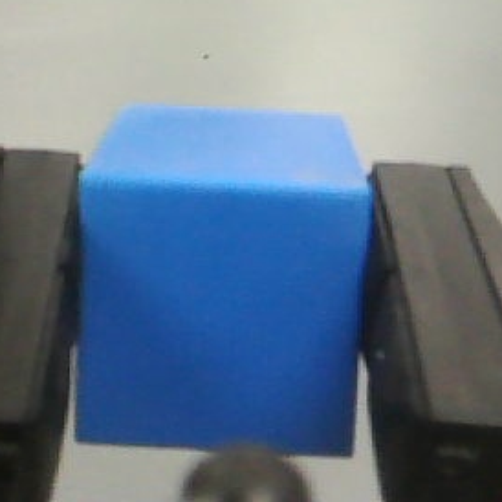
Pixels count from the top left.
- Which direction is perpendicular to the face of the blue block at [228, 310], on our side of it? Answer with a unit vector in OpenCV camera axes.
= [0.00, 0.47, -0.88]
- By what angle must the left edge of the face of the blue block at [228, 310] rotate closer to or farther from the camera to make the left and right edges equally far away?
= Turn it 1° closer to the camera
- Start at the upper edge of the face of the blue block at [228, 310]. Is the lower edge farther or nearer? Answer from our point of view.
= Farther
